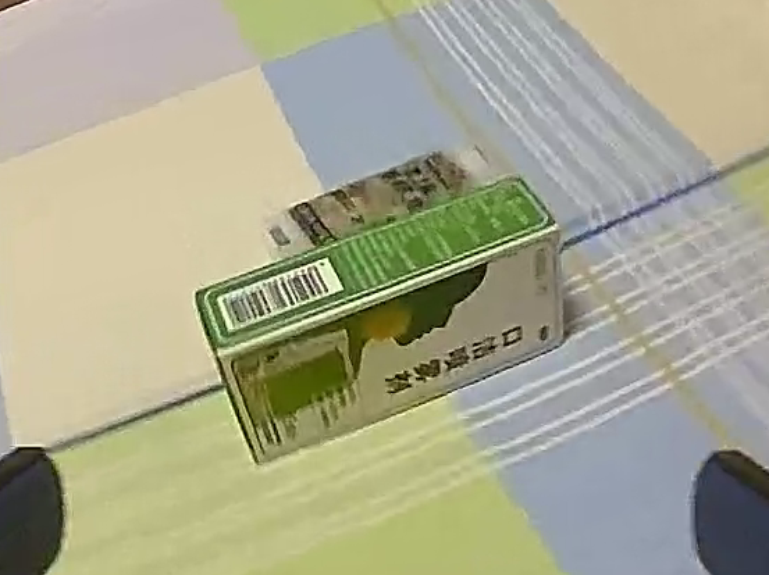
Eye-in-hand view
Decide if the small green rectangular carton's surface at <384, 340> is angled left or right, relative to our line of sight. Right
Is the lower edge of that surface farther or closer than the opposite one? Farther
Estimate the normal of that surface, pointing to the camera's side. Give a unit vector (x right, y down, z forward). x=0.35, y=0.58, z=-0.73
